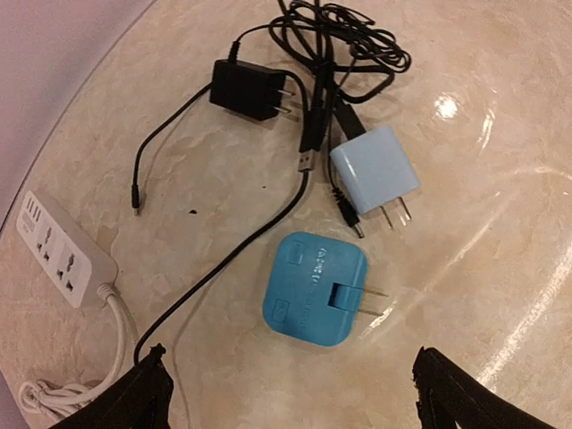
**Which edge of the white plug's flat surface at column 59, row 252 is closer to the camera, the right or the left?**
Right

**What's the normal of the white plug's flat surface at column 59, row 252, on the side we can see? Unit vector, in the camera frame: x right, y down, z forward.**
(-0.27, -0.17, -0.95)

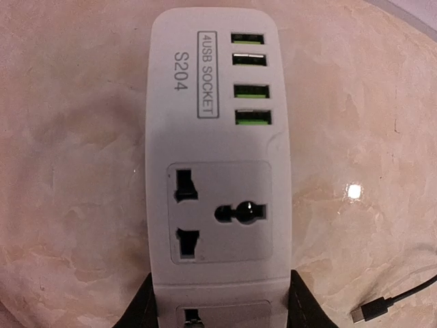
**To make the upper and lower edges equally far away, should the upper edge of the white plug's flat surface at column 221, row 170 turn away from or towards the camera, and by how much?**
Turn it 2° towards the camera

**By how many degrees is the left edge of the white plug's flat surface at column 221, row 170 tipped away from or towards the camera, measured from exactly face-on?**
4° towards

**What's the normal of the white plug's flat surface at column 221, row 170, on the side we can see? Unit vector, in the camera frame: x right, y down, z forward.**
(0.06, -0.05, -1.00)

